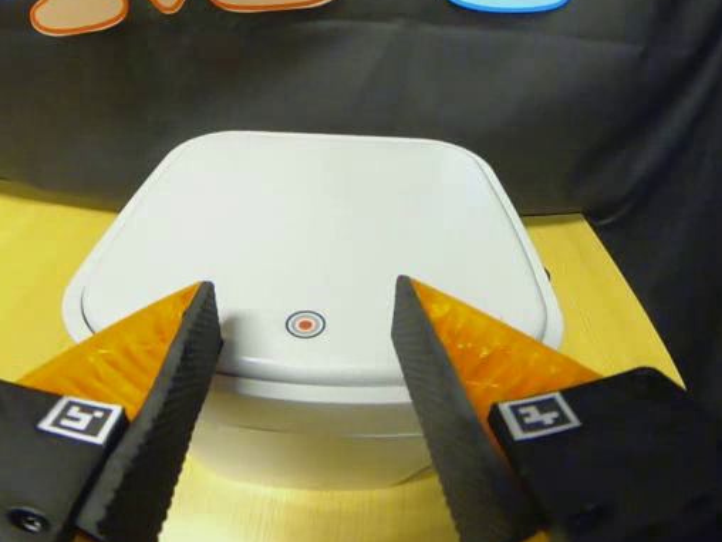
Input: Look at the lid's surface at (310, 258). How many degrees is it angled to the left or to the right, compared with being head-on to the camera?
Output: to the right by 1°
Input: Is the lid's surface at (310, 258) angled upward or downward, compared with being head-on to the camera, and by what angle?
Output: upward by 42°
